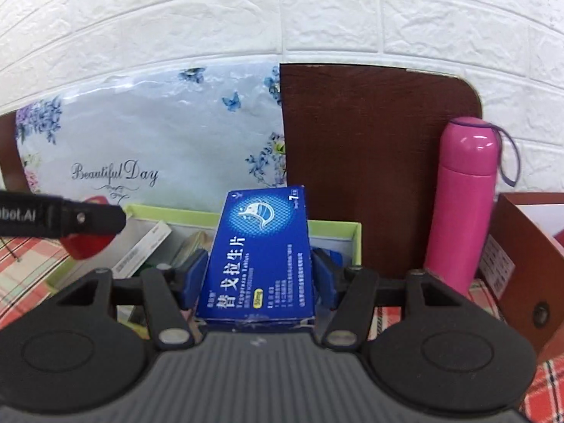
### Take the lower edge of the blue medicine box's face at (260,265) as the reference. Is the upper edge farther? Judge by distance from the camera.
Yes

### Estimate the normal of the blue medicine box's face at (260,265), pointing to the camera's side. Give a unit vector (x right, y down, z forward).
x=-0.06, y=-0.74, z=-0.67

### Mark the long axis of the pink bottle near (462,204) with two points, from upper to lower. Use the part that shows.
(469,117) and (442,289)

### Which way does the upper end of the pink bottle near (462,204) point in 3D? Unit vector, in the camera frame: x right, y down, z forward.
x=-0.06, y=-0.92, z=-0.40

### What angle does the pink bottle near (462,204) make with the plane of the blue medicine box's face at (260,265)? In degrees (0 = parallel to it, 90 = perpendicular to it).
71 degrees

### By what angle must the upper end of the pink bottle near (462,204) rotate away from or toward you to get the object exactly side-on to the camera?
Turn it 22 degrees away from me

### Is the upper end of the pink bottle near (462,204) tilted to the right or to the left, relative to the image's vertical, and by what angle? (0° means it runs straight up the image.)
9 degrees right

